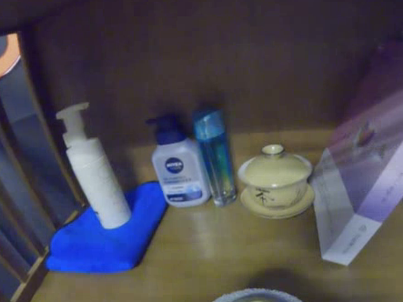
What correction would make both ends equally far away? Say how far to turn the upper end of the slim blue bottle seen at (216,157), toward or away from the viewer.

Turn it away from the viewer by 23°.

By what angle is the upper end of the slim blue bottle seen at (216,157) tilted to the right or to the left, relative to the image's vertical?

To the left by 14°.

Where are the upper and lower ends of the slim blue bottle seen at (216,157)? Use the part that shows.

(204,109) and (228,205)

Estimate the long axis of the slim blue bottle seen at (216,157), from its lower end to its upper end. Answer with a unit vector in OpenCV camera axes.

(-0.23, -0.91, -0.35)

